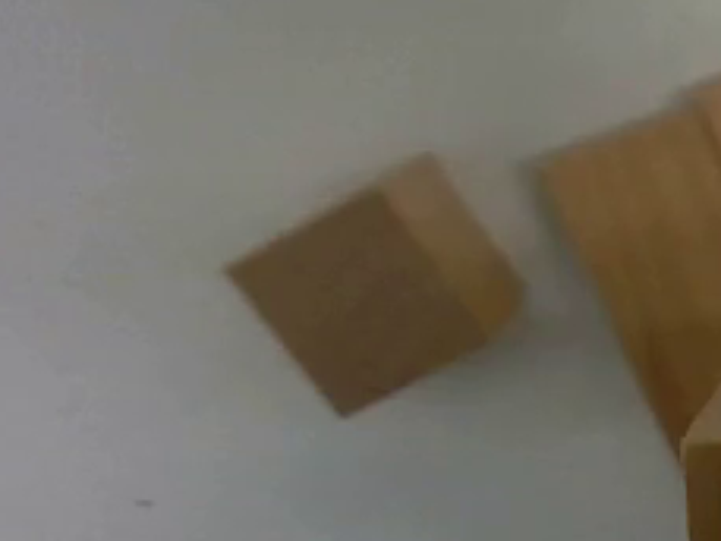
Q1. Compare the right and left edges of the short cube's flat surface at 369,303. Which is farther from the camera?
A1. left

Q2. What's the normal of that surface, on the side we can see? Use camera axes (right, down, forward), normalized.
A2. (-0.31, 0.24, -0.92)

